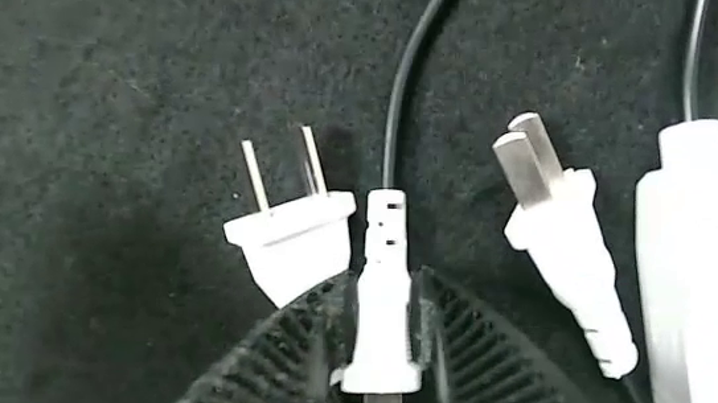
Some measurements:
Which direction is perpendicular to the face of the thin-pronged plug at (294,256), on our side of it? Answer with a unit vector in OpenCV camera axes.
[0.09, 0.16, -0.98]
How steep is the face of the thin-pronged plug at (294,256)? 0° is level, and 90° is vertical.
17°
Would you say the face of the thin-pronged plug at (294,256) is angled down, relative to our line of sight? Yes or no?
yes
